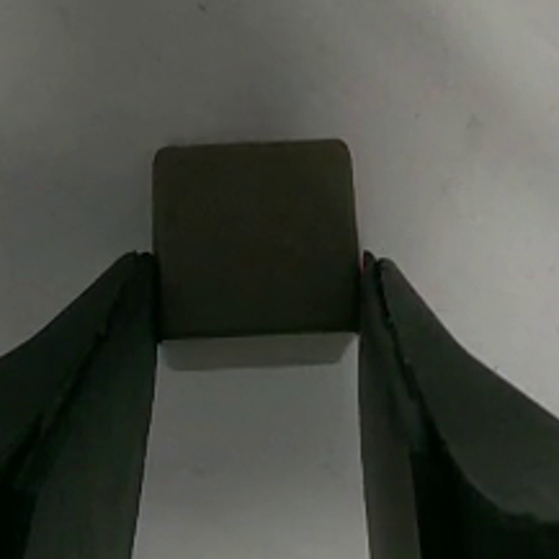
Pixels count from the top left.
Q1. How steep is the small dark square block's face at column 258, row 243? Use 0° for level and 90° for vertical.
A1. 30°

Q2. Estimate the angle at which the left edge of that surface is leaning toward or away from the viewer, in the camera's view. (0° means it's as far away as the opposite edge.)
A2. Away by 1°

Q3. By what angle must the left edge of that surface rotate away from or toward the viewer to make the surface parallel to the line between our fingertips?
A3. Turn it away from the viewer by 2°

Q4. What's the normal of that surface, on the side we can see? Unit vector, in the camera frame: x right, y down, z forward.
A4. (0.01, 0.02, -1.00)

